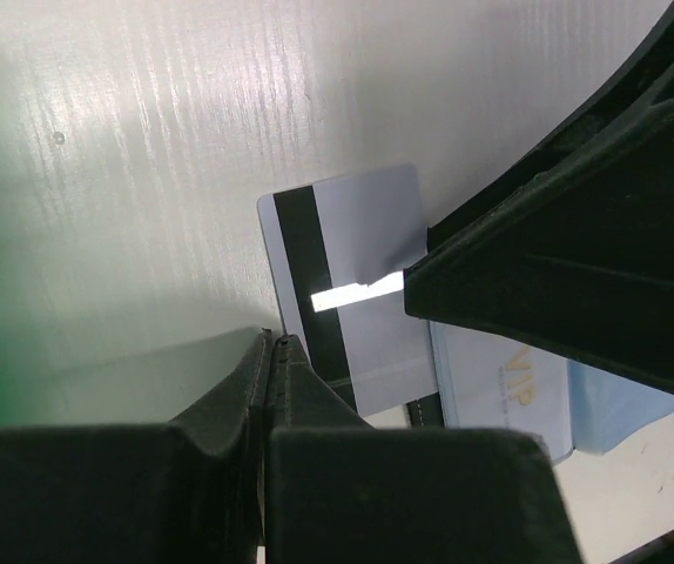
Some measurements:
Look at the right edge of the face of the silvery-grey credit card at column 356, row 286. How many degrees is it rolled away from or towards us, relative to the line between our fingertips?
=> 18 degrees away
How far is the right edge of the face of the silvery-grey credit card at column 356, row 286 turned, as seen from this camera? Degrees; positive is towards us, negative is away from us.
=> -25
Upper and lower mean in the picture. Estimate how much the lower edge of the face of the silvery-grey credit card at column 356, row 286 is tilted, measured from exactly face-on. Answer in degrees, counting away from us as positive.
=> 15
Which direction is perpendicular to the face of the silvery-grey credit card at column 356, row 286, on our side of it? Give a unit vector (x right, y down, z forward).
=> [0.38, 0.22, -0.90]
